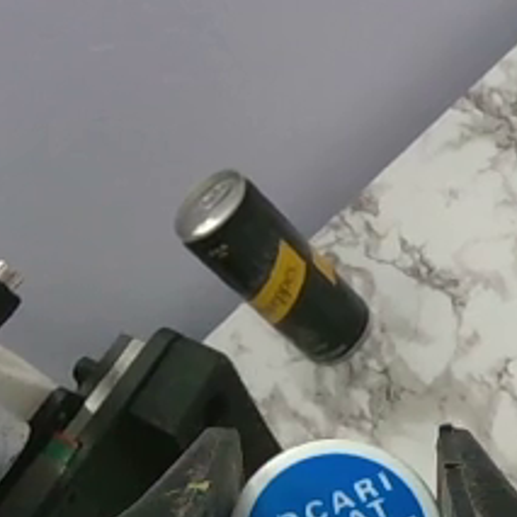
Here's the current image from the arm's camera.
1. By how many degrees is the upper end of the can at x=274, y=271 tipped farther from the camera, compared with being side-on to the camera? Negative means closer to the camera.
-34
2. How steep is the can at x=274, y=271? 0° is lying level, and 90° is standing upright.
87 degrees.
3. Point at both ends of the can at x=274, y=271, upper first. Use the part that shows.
x=195, y=187 and x=351, y=352
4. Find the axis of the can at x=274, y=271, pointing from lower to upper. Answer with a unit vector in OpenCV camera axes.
[-0.58, -0.61, -0.53]
